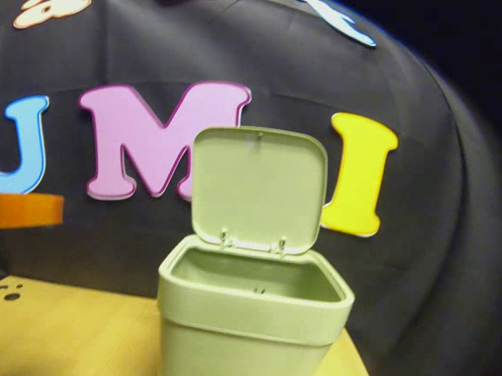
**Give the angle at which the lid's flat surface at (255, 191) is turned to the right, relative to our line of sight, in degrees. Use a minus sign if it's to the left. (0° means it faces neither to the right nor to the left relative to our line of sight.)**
-1

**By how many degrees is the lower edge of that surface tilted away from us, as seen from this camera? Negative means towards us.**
6

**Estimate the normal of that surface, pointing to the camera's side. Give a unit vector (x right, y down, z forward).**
[-0.03, 0.10, -0.99]

